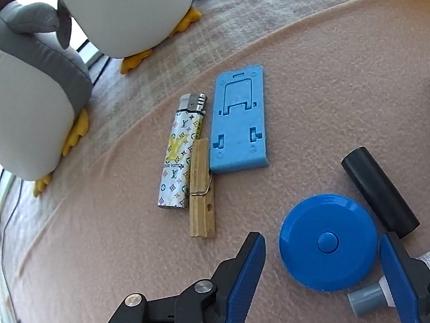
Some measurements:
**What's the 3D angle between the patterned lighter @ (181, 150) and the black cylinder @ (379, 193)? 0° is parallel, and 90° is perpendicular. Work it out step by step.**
Ends: upper (197, 92); lower (171, 209)
Axis, lower to upper (right, down, forward): x=0.16, y=-0.94, z=0.30
Other ends: upper (350, 152); lower (407, 234)
Other axis, lower to upper: x=-0.37, y=-0.78, z=0.50
Result: 34°

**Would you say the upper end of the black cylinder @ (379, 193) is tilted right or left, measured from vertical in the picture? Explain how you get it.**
Ends: upper (350, 152); lower (407, 234)
Result: Left

